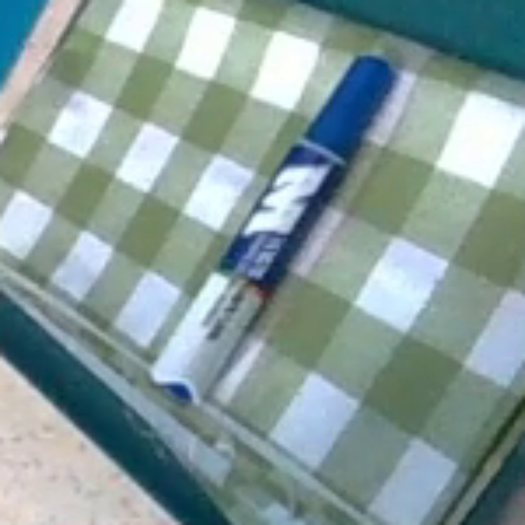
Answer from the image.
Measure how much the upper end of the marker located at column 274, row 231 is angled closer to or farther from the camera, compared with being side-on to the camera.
4 deg farther

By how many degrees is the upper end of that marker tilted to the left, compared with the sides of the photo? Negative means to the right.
-32

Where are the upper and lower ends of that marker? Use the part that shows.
column 381, row 58 and column 172, row 395

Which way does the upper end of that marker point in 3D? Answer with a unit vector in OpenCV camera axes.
(0.51, -0.86, 0.04)

